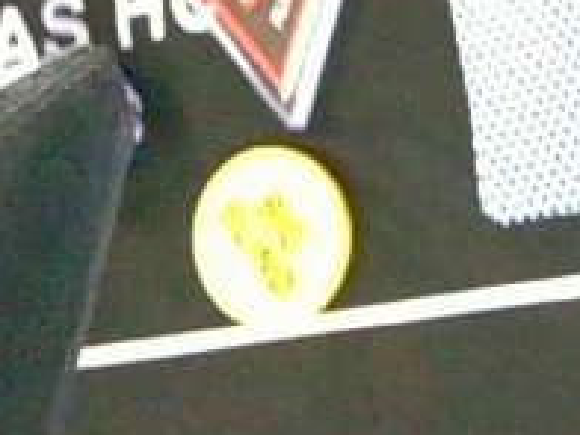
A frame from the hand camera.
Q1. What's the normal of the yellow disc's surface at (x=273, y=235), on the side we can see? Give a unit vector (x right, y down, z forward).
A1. [-0.50, 0.02, -0.87]

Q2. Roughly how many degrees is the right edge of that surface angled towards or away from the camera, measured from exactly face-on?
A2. 30° towards.

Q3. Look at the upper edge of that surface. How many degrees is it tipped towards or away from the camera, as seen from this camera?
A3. 2° towards.

